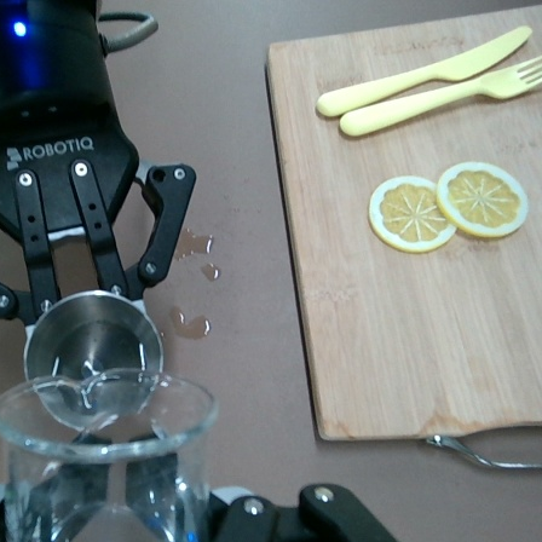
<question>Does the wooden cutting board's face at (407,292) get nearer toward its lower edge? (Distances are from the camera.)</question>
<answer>Yes.</answer>
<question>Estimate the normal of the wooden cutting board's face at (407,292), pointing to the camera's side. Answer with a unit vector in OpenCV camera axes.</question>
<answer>(0.06, -0.41, -0.91)</answer>
